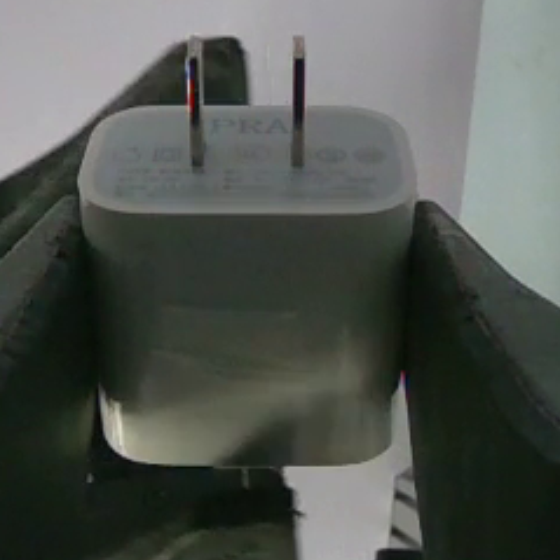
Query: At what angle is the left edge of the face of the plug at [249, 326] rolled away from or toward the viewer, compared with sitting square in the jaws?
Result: Away by 1 degree
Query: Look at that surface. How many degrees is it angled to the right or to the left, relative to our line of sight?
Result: Left by 2 degrees
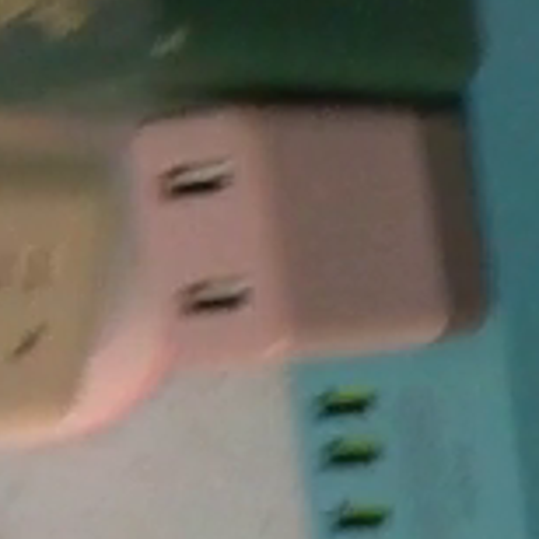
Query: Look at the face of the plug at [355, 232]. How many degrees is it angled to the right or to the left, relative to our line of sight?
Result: Right by 44 degrees
